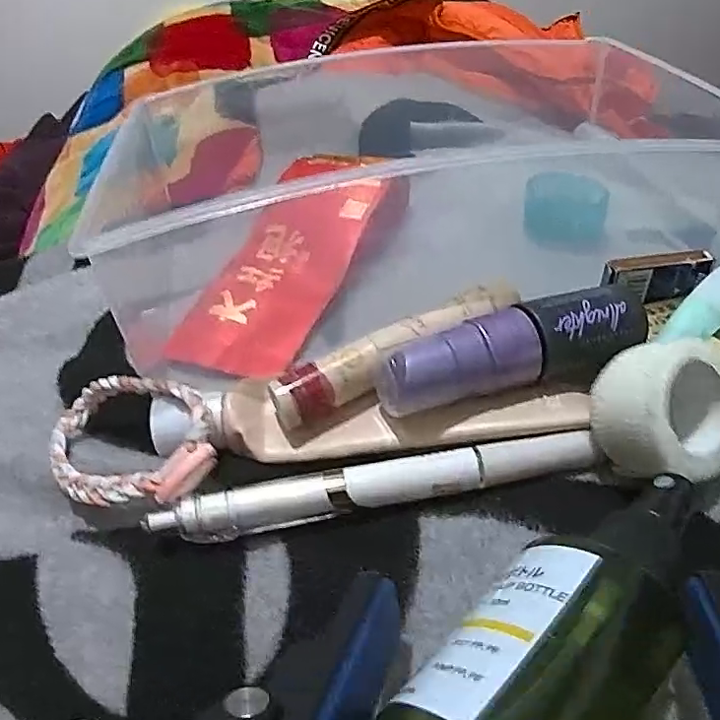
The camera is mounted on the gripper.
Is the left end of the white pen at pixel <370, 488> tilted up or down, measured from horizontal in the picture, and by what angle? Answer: down by 11°
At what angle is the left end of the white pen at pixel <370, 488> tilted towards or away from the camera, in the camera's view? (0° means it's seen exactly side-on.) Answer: towards the camera by 2°
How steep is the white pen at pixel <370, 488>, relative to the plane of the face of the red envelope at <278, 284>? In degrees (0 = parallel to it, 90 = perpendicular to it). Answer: 5°
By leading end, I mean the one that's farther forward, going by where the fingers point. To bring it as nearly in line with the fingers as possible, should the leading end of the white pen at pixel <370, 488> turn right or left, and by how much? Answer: turn it left by 70°
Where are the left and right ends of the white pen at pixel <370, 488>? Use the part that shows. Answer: <142, 529> and <600, 443>
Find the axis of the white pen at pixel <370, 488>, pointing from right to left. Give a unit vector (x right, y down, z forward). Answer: [-0.99, 0.15, -0.05]
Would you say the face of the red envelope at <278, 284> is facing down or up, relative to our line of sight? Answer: down
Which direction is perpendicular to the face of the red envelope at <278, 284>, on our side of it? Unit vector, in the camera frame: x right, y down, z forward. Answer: [0.23, 0.66, -0.71]
